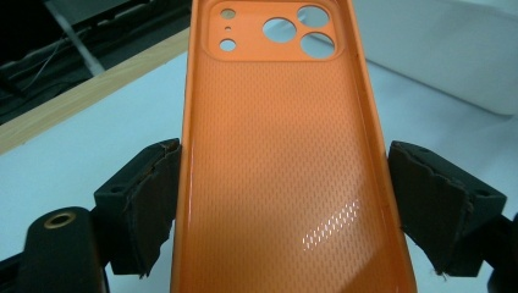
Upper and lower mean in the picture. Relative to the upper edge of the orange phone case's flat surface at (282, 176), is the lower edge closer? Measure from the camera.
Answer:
yes
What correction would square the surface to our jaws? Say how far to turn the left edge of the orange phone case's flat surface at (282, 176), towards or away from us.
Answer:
turn it away from us by 2 deg
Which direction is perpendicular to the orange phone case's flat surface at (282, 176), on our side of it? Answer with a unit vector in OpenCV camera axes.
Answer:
(0.03, -0.35, -0.94)
